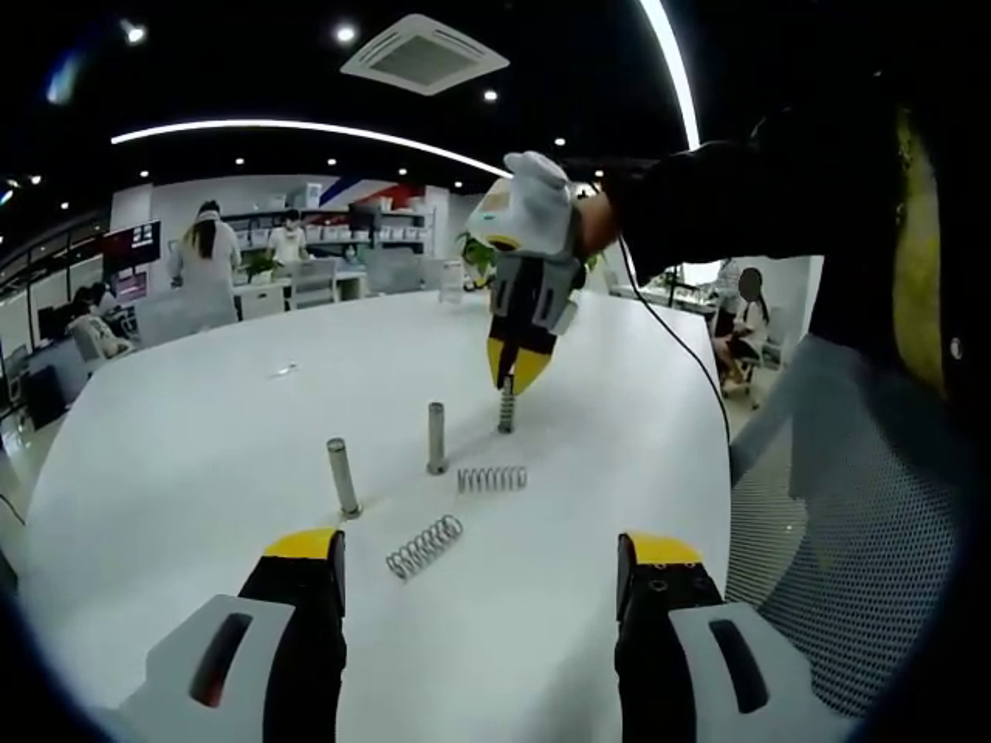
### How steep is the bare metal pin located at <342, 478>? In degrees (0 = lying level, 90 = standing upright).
89°.

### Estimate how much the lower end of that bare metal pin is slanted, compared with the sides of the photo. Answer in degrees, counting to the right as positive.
13

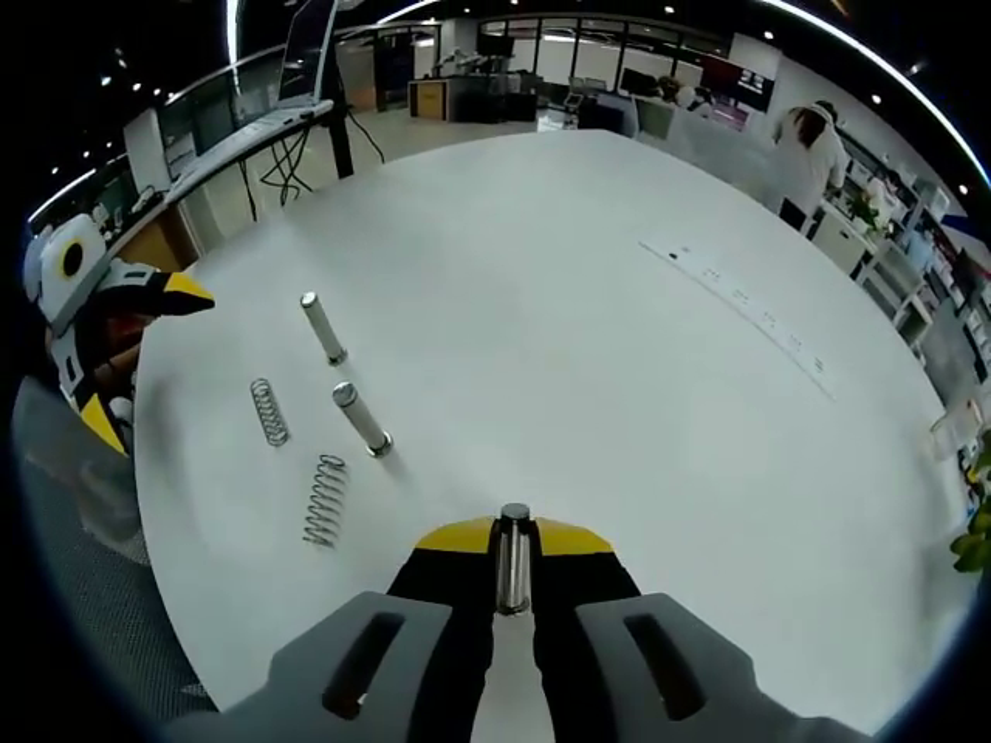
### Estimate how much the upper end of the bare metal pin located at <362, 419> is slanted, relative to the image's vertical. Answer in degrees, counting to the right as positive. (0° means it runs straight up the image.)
-36

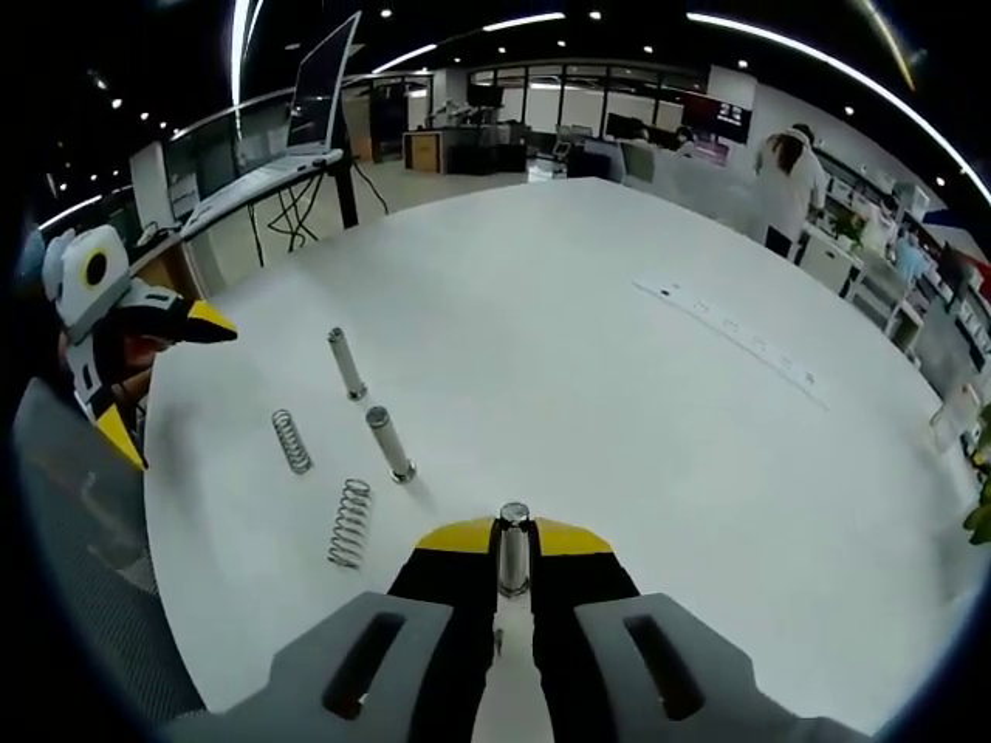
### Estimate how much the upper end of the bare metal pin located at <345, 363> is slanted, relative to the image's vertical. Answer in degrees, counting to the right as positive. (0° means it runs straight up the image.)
-21

